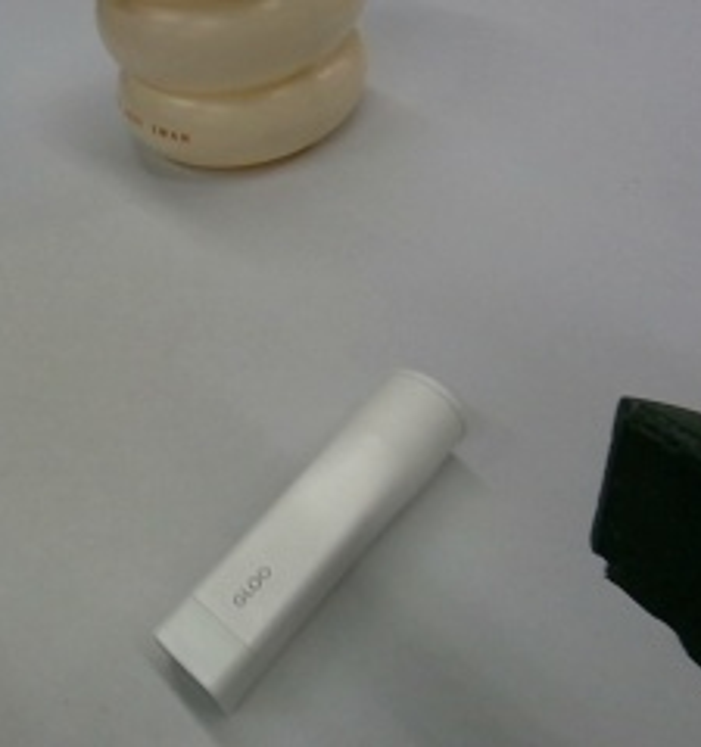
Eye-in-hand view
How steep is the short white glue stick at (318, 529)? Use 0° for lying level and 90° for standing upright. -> 3 deg
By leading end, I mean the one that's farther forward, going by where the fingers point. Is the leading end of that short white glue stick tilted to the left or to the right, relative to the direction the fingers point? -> Right
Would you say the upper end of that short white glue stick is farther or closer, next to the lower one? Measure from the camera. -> Farther
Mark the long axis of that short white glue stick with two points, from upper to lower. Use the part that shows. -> (443, 385) and (189, 677)
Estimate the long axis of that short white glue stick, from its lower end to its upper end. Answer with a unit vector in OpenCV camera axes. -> [0.61, -0.66, 0.45]
